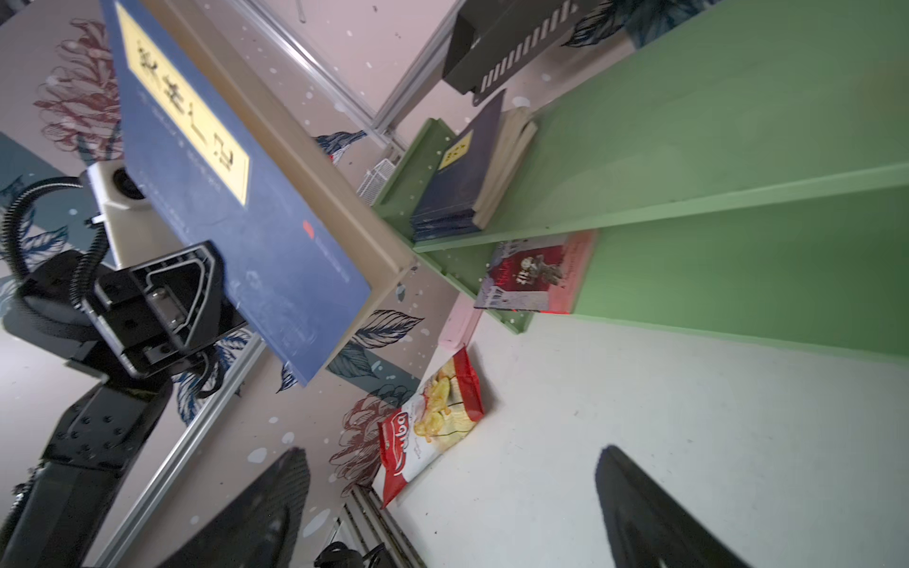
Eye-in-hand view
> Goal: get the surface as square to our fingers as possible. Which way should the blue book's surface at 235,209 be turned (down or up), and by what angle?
Turn it up by 4°.
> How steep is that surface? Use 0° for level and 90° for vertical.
64°.
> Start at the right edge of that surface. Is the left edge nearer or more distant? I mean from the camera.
More distant.
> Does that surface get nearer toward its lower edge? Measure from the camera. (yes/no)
No.
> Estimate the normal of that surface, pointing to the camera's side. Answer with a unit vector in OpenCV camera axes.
(-0.51, 0.44, -0.74)
